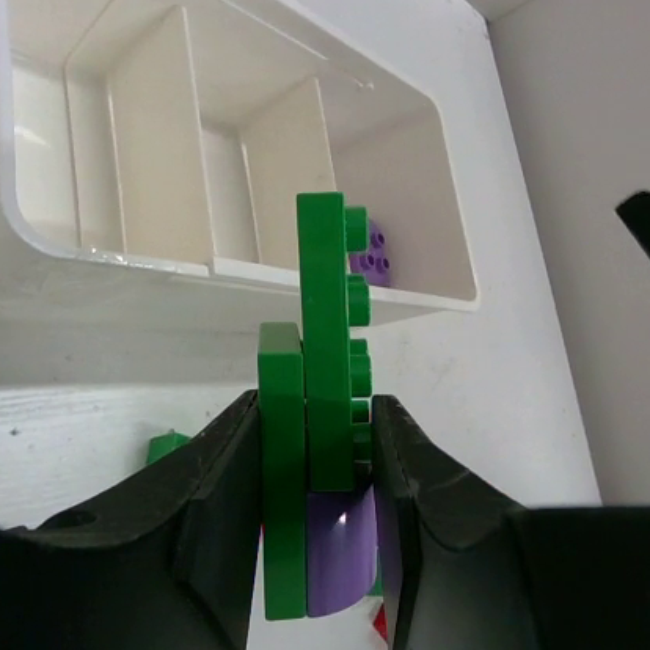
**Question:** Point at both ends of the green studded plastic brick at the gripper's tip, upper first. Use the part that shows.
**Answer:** (329, 193) and (335, 491)

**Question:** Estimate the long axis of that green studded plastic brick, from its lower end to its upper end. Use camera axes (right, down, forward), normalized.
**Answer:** x=-0.02, y=-1.00, z=-0.07

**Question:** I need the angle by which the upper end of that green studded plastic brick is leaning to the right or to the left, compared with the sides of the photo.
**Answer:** left by 1°

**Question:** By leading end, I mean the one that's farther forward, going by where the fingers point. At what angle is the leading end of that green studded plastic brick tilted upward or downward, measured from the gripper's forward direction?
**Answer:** up by 44°

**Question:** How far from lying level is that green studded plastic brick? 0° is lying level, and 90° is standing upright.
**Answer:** 16°

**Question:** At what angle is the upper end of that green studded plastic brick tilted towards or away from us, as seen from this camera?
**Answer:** towards by 6°

